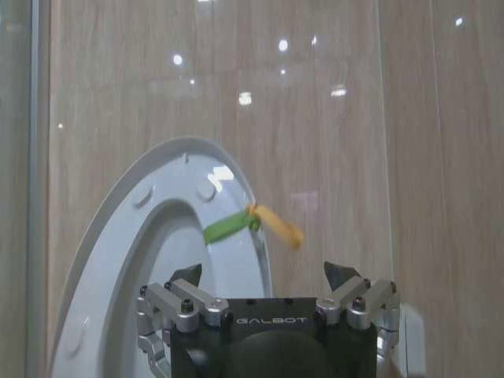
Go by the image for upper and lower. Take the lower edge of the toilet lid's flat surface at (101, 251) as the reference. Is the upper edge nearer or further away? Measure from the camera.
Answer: further away
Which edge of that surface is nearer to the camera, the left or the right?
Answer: right
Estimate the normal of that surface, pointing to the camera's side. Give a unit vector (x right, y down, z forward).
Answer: [-0.18, -0.43, -0.88]
